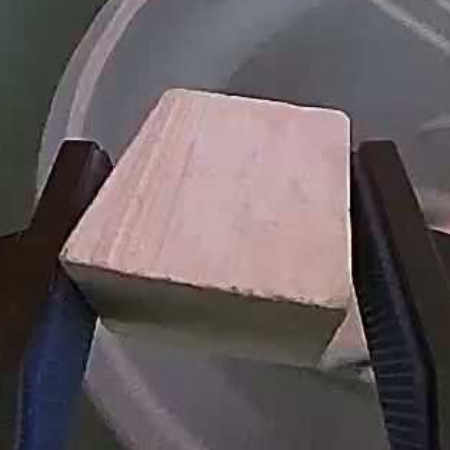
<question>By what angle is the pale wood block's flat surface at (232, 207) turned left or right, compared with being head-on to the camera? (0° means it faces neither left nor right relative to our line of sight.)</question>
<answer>6 deg right</answer>
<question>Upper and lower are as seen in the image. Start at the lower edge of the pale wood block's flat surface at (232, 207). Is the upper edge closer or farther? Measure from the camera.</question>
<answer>farther</answer>
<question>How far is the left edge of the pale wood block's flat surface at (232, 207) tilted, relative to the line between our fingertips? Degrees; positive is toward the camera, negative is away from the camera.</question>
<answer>3</answer>
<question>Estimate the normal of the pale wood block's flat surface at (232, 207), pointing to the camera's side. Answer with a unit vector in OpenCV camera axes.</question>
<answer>(0.05, -0.78, -0.62)</answer>
